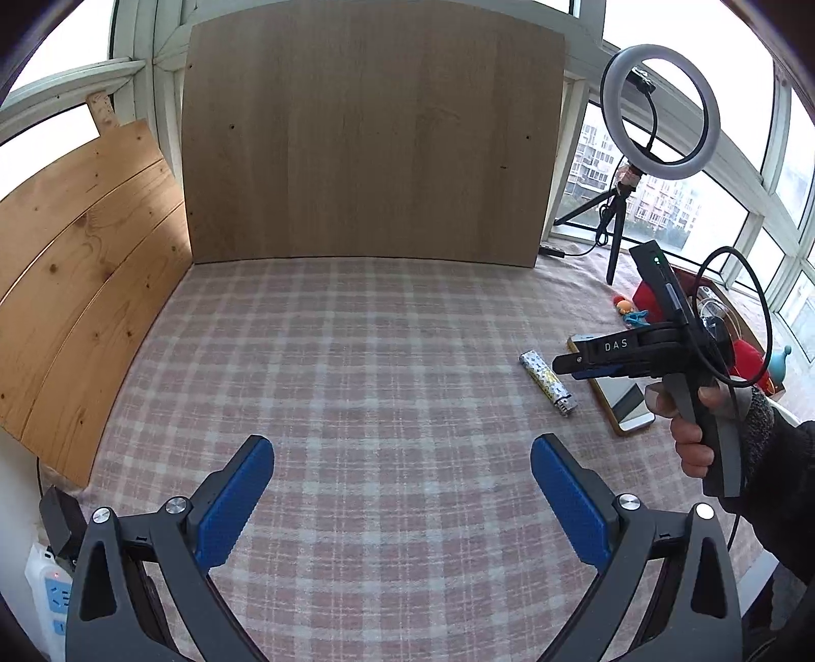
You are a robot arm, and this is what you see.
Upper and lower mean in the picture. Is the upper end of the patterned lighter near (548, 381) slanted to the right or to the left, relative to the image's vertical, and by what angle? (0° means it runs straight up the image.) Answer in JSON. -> {"direction": "left", "degrees": 39}
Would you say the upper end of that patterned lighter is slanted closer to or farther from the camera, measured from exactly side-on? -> farther
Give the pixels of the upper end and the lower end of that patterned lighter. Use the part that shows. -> (524, 352) and (571, 412)
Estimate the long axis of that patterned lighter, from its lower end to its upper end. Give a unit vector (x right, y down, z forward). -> [-0.46, -0.68, 0.57]
